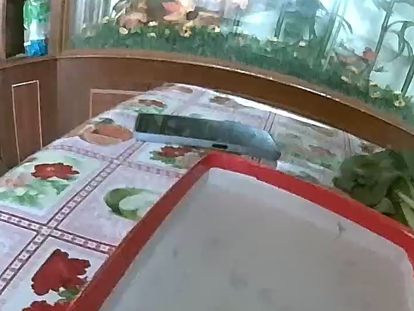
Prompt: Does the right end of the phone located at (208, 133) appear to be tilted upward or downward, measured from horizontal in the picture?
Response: Down

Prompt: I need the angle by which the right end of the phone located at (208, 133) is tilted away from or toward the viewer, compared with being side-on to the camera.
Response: Away by 9°

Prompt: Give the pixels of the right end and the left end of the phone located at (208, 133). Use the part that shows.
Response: (282, 149) and (134, 124)

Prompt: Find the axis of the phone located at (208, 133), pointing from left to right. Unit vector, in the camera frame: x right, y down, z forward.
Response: x=0.97, y=0.16, z=0.15

